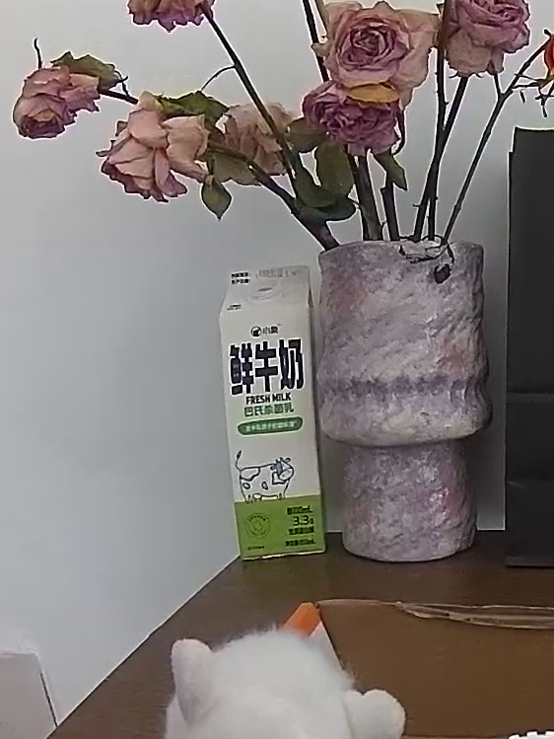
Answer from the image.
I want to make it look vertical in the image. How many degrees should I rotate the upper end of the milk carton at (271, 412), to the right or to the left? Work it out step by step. Ends: upper (265, 268); lower (284, 556)
Result: turn it right by 4°
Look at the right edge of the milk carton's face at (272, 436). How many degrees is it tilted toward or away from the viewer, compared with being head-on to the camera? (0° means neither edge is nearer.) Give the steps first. Normal (right, down, forward): [-0.12, 0.04, -0.99]
Result: toward by 7°
